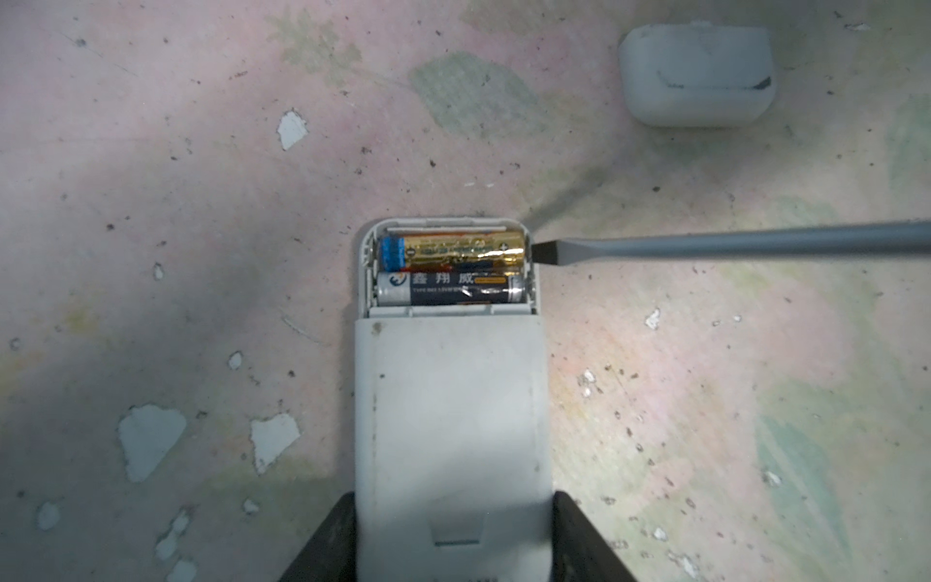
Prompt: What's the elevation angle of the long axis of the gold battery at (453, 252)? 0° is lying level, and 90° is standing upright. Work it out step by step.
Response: Ends: right (525, 252); left (380, 253)
Axis, left to right (right, down, forward): [0.99, -0.01, 0.10]
Up: [0.11, -0.19, -0.97]
Result: 1°

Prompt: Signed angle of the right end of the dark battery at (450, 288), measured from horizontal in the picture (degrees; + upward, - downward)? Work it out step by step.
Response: Ends: right (523, 288); left (376, 289)
Result: 0

